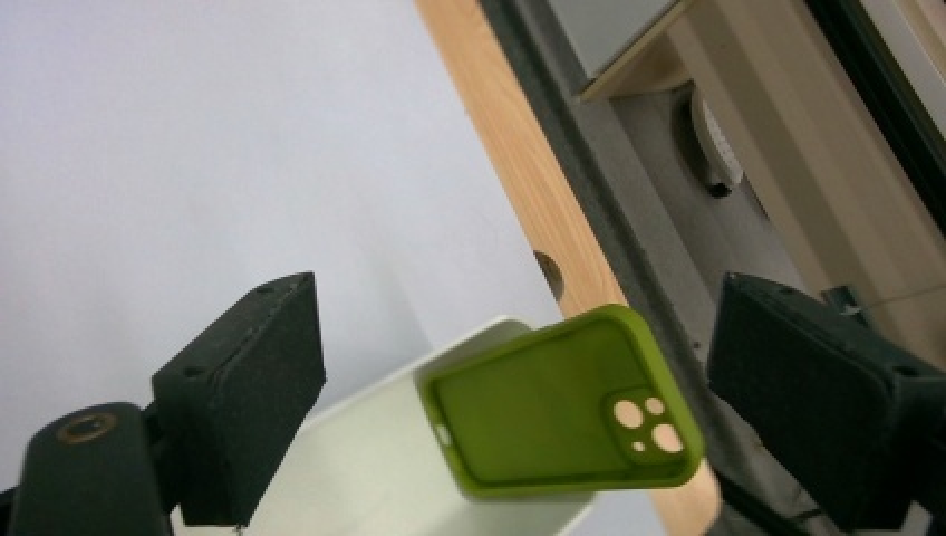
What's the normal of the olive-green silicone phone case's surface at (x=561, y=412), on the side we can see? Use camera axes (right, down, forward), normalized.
x=-0.65, y=0.25, z=-0.71
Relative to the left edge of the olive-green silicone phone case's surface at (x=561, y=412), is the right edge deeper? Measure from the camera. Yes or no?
No.
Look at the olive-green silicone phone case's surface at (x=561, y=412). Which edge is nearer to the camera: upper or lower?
Upper.
